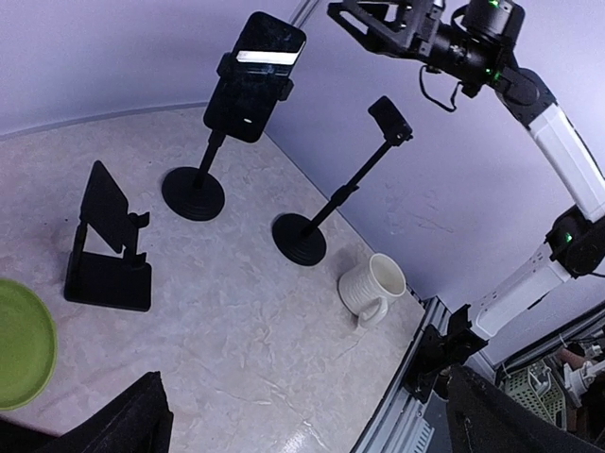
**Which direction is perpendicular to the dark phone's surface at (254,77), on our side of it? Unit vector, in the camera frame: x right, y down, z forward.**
(0.25, 0.45, -0.85)

